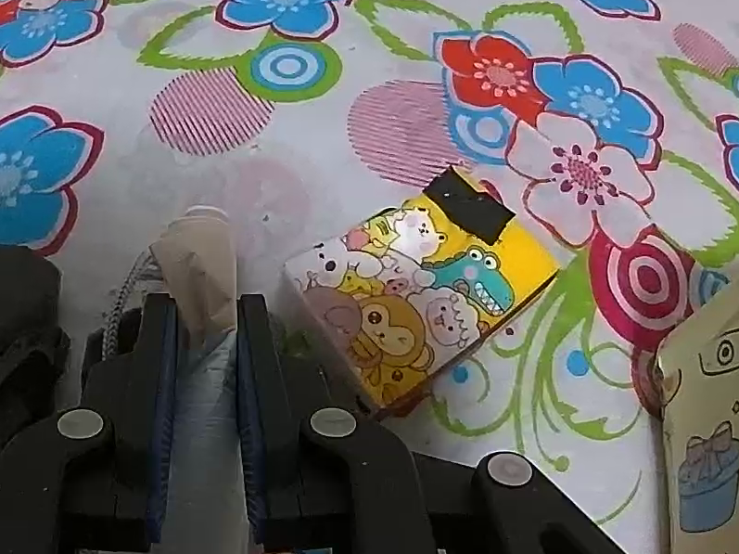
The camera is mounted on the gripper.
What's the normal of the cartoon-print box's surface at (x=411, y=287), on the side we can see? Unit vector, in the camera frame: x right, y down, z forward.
(0.13, -0.53, -0.84)
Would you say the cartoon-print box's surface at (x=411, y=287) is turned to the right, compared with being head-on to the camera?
yes
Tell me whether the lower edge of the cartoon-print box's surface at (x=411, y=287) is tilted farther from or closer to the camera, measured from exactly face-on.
closer to the camera
